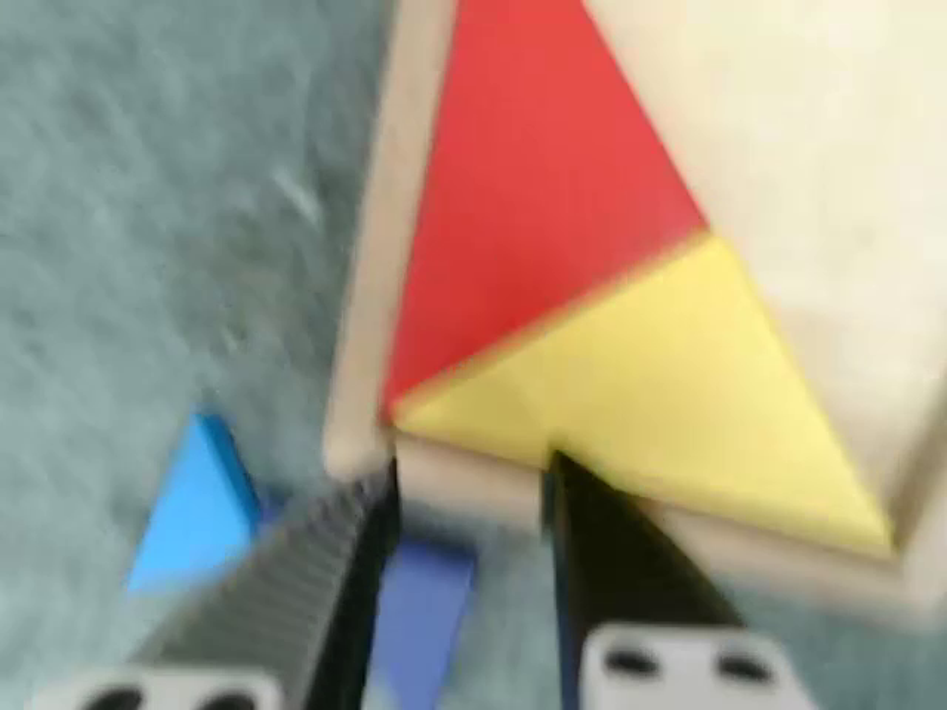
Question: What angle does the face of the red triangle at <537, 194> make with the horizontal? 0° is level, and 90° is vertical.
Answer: 0 degrees

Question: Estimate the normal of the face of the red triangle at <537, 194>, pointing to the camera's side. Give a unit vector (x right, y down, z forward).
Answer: [-0.09, 0.30, -0.95]

